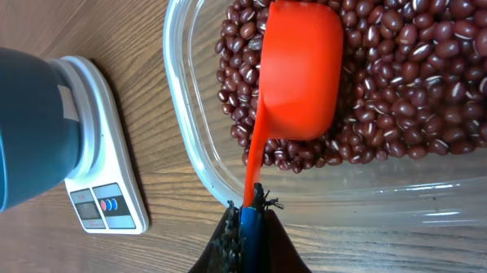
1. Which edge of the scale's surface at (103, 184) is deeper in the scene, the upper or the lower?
Lower.
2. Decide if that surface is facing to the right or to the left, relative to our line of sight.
Left.
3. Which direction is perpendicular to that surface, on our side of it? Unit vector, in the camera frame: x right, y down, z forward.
[-0.57, 0.27, -0.78]
